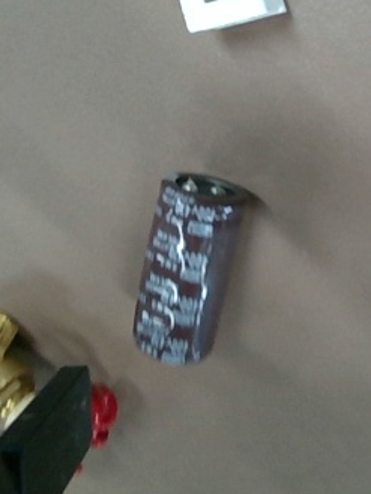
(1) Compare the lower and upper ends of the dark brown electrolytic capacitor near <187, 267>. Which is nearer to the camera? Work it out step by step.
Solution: Ends: lower <168, 363>; upper <204, 175>
Axis, upper to lower (right, down, forward): x=-0.16, y=0.91, z=0.38
Result: upper
